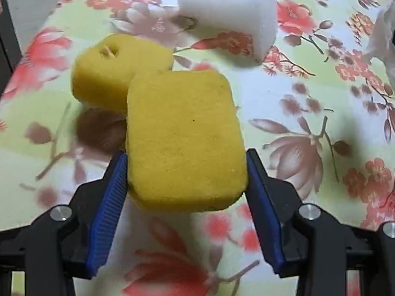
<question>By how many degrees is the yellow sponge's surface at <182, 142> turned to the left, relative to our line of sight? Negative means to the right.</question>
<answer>-4</answer>
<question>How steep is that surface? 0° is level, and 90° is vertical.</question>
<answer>6 degrees.</answer>
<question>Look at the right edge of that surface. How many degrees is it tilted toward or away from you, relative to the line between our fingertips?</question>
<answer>3 degrees away.</answer>
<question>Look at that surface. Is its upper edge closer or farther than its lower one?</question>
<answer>Farther.</answer>
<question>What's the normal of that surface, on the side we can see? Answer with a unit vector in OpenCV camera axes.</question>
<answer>x=0.11, y=-0.42, z=-0.90</answer>
